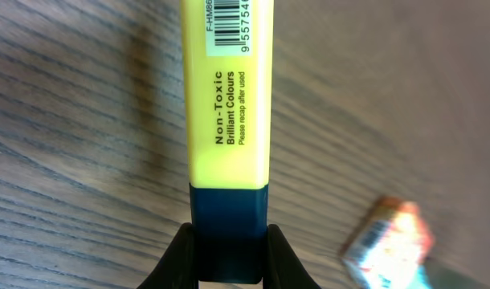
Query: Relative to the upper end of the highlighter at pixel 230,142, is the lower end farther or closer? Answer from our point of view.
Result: farther
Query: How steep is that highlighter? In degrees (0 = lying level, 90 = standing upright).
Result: 3°
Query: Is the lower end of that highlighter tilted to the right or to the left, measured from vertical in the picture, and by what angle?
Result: 2° to the right
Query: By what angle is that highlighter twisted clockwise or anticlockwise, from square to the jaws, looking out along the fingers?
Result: 2° anticlockwise
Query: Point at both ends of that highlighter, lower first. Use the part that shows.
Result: 234,283 and 227,0
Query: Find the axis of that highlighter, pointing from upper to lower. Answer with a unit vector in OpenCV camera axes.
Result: x=0.01, y=0.97, z=0.24
